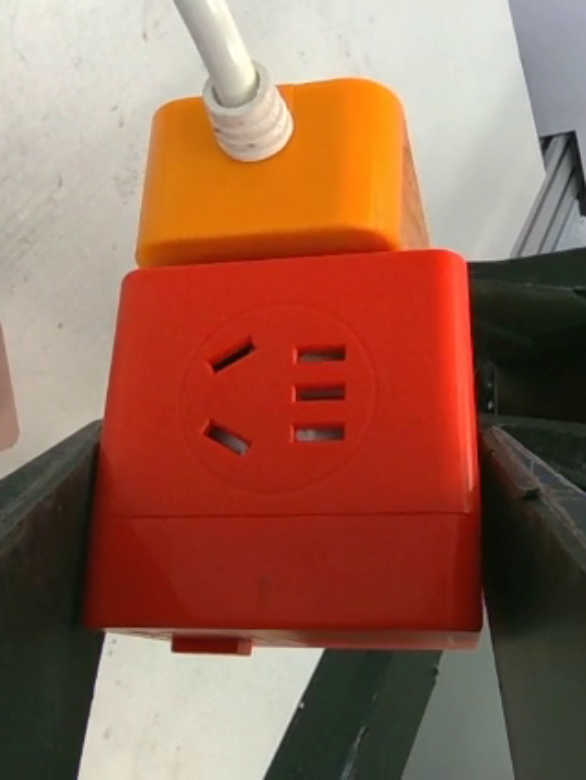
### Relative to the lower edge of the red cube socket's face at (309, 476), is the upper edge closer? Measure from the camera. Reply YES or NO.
NO

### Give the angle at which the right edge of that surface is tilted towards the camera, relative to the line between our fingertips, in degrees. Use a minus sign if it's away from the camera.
6

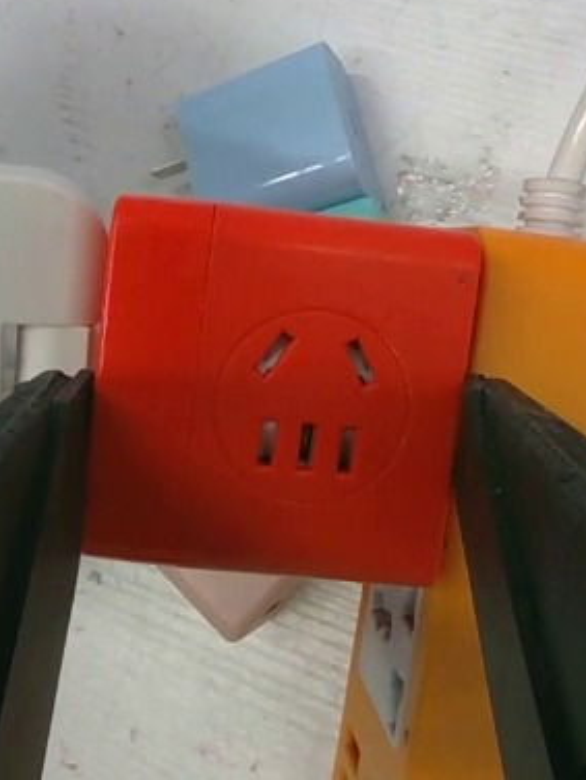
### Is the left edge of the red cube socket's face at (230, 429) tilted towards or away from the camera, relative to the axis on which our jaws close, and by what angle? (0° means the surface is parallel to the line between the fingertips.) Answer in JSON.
{"direction": "towards", "degrees": 4}

